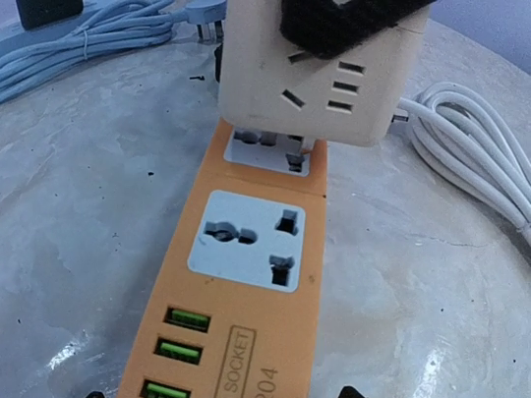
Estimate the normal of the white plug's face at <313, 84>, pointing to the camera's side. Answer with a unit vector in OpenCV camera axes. x=0.01, y=0.68, z=-0.73
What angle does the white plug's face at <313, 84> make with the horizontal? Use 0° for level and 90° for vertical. 85°
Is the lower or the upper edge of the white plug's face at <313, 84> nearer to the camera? upper
